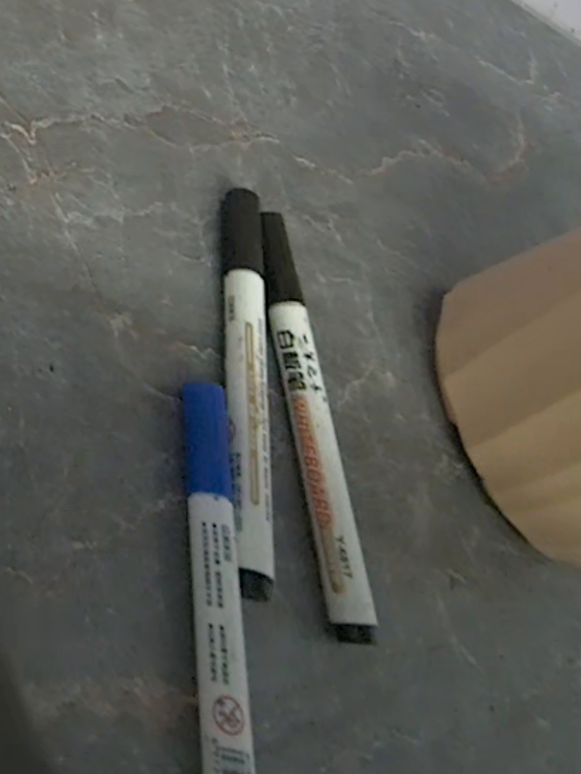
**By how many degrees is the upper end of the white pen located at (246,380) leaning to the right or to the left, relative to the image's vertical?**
3° left

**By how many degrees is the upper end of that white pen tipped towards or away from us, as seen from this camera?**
24° away

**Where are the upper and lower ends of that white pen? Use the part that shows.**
(236,187) and (257,599)

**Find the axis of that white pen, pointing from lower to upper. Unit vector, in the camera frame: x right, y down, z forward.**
(0.01, -0.92, 0.40)

